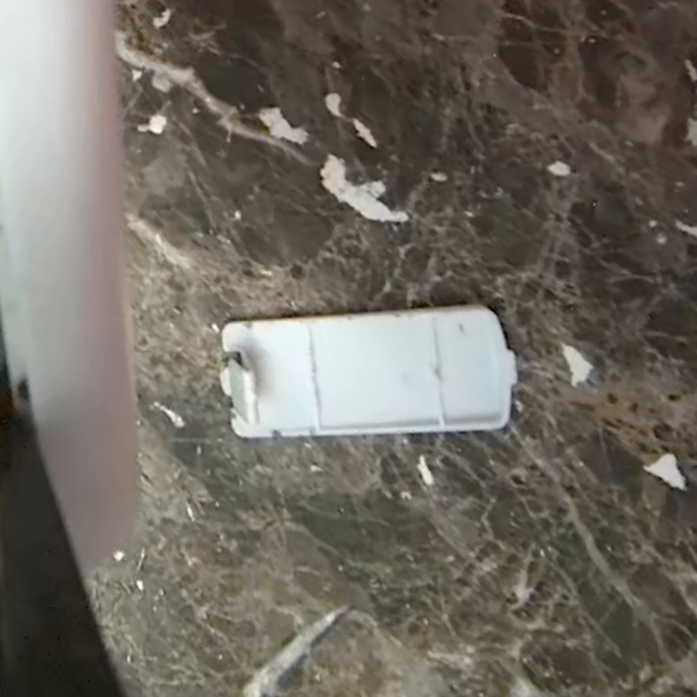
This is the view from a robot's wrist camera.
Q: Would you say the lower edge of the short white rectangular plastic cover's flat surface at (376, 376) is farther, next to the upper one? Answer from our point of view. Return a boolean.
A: True
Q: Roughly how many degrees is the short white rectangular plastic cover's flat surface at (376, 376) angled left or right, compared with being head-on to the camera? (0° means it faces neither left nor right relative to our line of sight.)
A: 16° right
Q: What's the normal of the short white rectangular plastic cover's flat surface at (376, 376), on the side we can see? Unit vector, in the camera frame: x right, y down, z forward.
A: x=0.24, y=0.38, z=-0.90
